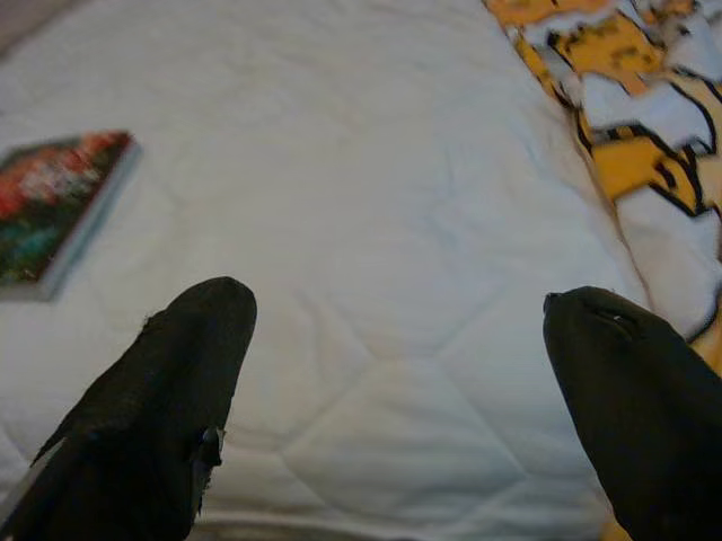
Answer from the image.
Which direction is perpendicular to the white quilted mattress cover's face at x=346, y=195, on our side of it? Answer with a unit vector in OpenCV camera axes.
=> [-0.10, -0.67, -0.74]
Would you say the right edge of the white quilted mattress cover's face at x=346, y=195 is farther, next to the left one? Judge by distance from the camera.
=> nope
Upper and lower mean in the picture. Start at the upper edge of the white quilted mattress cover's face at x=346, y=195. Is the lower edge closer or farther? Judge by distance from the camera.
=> closer
